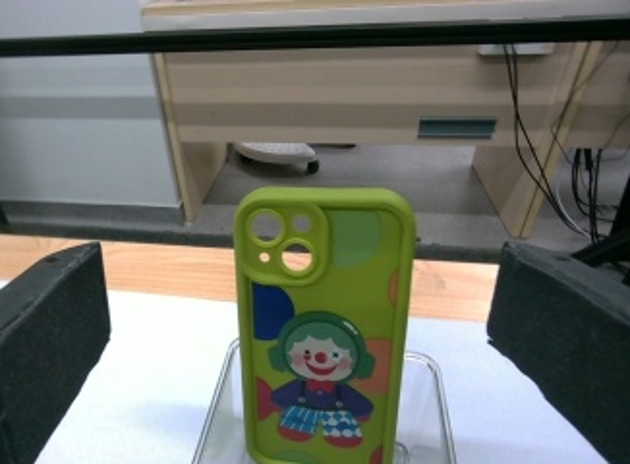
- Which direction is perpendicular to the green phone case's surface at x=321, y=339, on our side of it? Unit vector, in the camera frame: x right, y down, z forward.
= [-0.08, 0.33, -0.94]
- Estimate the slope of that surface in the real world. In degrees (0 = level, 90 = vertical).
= 77 degrees
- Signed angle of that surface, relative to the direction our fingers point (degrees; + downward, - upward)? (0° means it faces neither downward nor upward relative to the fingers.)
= 3
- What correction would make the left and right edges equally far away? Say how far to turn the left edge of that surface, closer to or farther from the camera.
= turn it 5 degrees closer to the camera
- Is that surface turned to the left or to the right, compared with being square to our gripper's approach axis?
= left
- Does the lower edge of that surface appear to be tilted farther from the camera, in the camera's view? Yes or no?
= yes
